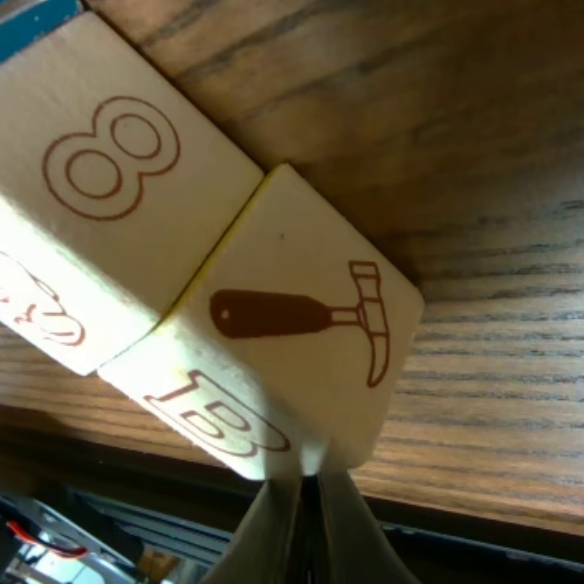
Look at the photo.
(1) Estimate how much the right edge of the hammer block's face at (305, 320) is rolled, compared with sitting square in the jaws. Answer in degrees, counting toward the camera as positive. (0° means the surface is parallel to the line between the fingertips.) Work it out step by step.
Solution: Normal (right, down, forward): x=0.46, y=-0.15, z=-0.87
Line between the fingertips: x=1.00, y=0.01, z=-0.03
Result: -29
